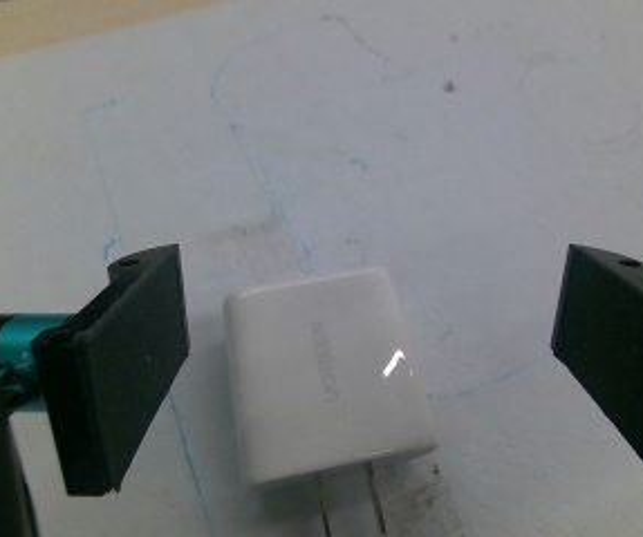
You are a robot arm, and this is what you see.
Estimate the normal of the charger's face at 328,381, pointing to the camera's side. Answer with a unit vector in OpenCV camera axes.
x=0.02, y=-0.48, z=-0.87
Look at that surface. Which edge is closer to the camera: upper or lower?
the lower edge
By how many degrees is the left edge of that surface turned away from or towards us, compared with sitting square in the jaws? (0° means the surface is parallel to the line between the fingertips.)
towards us by 2 deg
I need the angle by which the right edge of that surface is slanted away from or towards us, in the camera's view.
away from us by 2 deg
